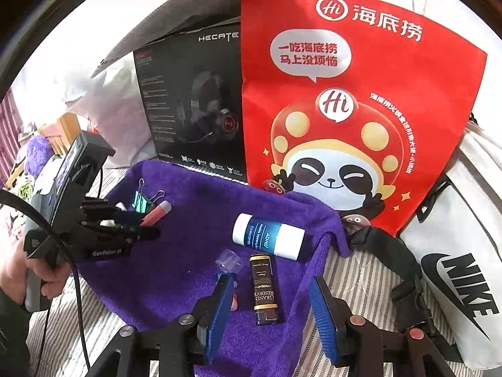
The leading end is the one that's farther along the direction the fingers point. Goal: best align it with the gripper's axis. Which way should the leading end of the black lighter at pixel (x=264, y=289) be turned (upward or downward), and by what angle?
turn it 39° down
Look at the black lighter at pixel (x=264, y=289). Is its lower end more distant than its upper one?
no
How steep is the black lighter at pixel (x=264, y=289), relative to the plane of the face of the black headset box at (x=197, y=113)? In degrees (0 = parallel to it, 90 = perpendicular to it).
62°
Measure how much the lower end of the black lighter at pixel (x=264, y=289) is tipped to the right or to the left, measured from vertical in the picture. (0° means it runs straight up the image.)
5° right
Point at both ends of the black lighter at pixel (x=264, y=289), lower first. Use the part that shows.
(x=267, y=325) and (x=261, y=254)
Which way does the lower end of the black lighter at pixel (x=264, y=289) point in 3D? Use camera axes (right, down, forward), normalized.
x=0.03, y=0.67, z=-0.74
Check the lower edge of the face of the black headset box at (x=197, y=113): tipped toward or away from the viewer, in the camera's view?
away
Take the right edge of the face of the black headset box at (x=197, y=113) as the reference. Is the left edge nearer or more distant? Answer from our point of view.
more distant
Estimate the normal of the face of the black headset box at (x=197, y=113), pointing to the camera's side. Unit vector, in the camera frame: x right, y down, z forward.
x=-0.45, y=0.61, z=-0.65
